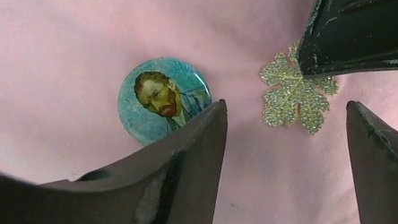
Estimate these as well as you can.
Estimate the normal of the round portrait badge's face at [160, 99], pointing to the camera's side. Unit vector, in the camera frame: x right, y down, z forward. (-0.23, 0.06, -0.97)
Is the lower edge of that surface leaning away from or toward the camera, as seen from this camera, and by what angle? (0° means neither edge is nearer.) 2 degrees away from the camera
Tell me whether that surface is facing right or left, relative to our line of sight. left
